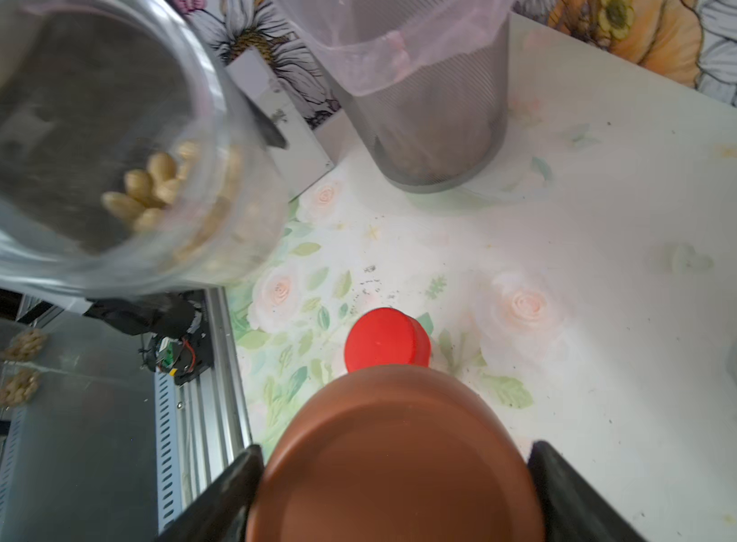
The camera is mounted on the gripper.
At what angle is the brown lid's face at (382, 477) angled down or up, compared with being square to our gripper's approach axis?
Up by 24°.

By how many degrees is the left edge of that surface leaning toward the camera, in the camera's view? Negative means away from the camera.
-4

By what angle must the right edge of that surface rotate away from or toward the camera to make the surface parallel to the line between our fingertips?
Turn it away from the camera by 1°.

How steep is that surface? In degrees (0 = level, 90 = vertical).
34°.

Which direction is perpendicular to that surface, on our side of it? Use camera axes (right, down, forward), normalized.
[-0.11, 0.00, -0.99]

